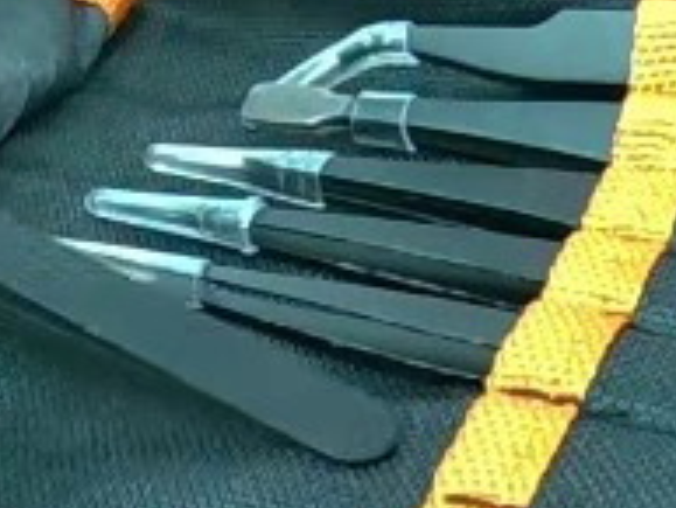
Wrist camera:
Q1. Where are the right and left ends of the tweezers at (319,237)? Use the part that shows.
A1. (550,275) and (88,200)

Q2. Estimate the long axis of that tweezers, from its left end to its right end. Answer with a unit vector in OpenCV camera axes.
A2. x=0.90, y=0.15, z=-0.42

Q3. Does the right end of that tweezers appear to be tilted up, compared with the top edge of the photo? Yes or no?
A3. no

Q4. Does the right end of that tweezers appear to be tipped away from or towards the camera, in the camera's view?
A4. towards

